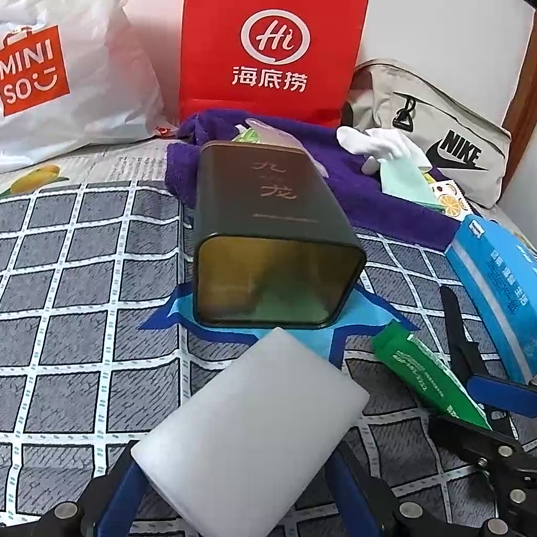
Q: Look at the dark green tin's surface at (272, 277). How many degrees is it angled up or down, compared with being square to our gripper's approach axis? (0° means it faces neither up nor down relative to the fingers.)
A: 43 deg down.
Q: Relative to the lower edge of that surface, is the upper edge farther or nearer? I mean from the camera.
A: Nearer.
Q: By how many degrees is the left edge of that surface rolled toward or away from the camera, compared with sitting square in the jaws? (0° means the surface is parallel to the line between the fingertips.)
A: 4 deg toward the camera.
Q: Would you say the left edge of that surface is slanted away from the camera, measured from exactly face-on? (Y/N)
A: N
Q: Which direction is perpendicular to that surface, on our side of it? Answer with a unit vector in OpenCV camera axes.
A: (0.13, 0.67, -0.73)
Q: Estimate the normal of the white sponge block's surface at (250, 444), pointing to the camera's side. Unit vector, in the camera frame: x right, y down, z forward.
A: (0.21, -0.77, -0.60)
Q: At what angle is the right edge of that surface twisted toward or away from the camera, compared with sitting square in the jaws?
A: 7 deg away from the camera.
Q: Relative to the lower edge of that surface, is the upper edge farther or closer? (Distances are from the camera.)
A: Farther.
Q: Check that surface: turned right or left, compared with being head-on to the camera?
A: Right.
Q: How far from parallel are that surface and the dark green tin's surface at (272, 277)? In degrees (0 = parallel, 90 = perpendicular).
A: 87 deg.
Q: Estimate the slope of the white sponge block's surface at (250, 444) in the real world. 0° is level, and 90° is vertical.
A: 3 deg.
